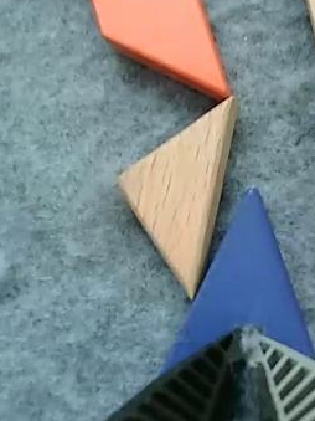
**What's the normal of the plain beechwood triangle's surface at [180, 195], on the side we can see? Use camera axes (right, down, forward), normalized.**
(-0.32, -0.14, -0.94)

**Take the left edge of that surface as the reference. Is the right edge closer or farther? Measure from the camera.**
Closer.

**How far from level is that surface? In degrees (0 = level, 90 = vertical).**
1 deg.

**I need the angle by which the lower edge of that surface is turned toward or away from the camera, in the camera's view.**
10 deg toward.

